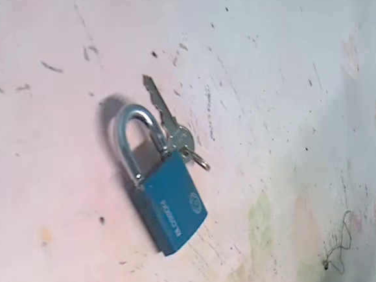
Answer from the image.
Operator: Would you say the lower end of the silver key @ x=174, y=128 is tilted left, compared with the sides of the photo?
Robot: No.
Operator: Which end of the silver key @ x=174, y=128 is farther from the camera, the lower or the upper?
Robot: Lower.
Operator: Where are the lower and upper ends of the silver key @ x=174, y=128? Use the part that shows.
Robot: x=203, y=175 and x=143, y=76
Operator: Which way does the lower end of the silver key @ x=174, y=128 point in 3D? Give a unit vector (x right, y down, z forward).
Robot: x=0.59, y=0.78, z=0.22
